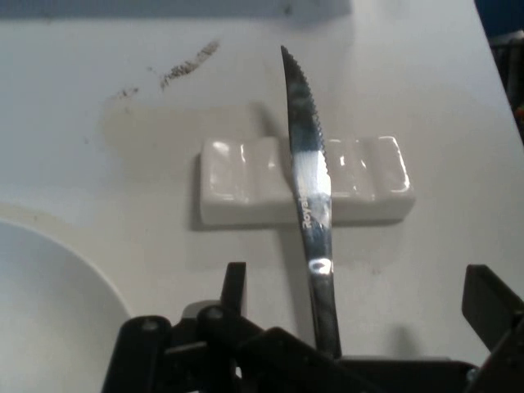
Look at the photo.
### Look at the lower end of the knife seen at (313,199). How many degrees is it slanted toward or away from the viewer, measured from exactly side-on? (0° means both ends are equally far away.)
Toward by 13 deg

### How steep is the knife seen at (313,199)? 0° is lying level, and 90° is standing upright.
13 deg

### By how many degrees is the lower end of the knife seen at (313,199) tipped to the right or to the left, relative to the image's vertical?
Right by 7 deg

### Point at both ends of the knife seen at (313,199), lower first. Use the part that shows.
(332,357) and (295,44)

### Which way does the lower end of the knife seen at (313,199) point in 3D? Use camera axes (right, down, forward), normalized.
[0.09, 0.97, -0.22]

